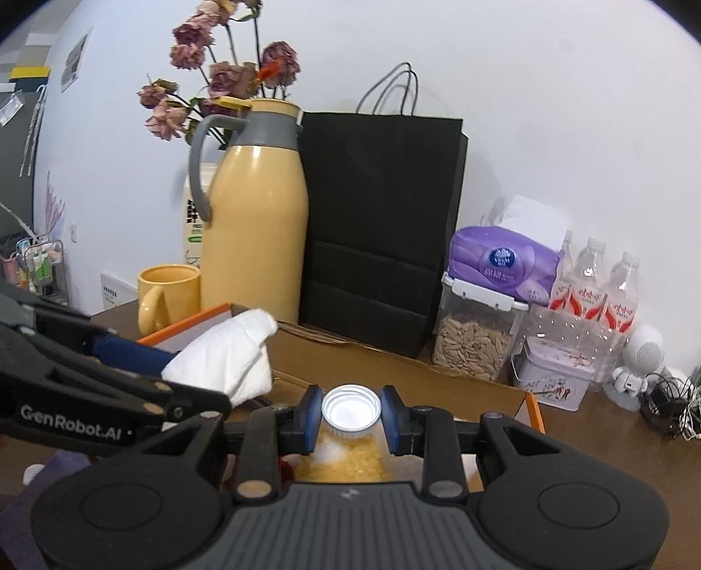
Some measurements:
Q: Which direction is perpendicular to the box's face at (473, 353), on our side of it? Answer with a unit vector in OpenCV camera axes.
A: x=-0.57, y=0.18, z=-0.80
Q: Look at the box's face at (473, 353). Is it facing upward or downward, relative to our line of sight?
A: down
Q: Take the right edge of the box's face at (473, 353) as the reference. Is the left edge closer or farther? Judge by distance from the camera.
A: farther
